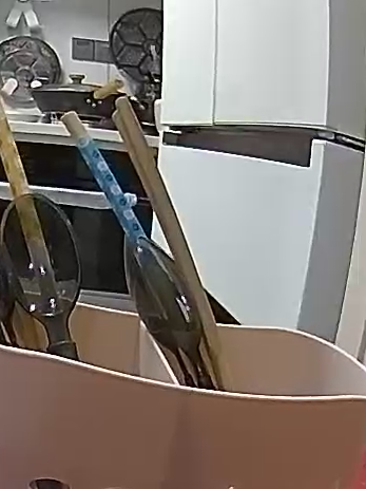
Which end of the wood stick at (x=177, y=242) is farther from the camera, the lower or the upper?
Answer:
upper
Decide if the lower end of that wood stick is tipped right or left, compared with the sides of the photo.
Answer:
right
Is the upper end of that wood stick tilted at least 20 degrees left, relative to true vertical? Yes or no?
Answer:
yes
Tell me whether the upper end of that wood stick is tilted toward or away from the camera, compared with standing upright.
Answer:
away
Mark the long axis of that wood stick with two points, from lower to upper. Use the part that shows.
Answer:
(x=227, y=389) and (x=115, y=100)
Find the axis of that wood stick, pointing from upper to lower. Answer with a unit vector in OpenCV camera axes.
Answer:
(0.33, 0.91, -0.25)
